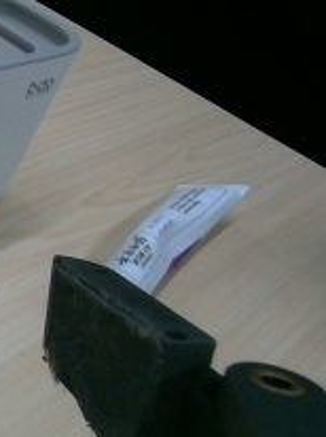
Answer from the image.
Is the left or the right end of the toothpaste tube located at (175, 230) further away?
Right
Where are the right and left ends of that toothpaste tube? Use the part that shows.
(232, 176) and (123, 279)
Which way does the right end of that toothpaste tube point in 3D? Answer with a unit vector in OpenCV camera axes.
[0.36, -0.36, 0.86]
